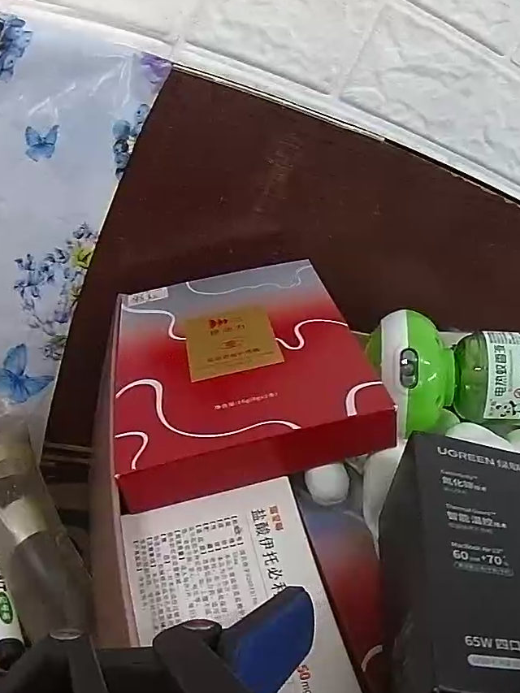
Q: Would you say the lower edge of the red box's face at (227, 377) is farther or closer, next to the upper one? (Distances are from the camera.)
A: Closer.
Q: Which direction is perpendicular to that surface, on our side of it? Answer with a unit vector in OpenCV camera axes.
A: x=-0.11, y=-0.84, z=-0.53
